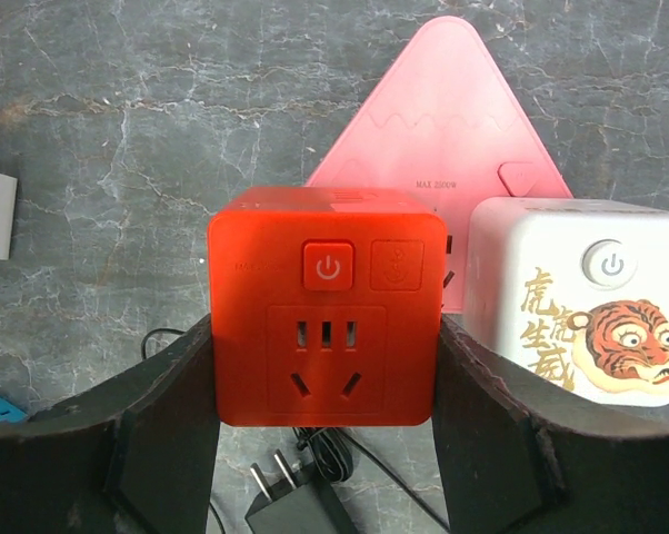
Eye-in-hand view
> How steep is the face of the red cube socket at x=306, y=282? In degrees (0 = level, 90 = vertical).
15 degrees
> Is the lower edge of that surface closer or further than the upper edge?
further
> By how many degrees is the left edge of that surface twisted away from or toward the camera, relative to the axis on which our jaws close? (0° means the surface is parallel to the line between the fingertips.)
toward by 2 degrees
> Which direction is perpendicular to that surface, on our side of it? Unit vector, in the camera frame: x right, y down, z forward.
[0.03, 0.21, -0.98]
